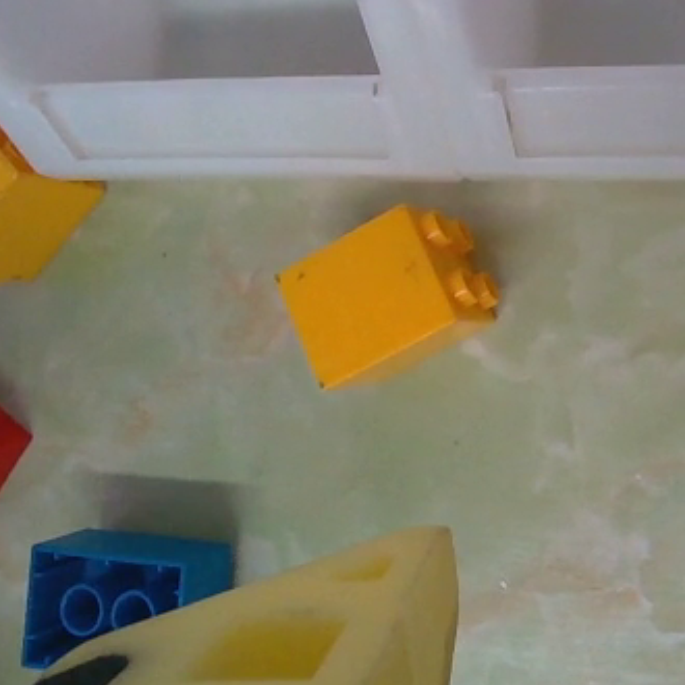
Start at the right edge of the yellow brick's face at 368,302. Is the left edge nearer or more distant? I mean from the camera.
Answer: More distant.
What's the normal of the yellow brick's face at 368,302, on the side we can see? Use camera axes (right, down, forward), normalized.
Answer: x=-0.46, y=0.02, z=-0.89
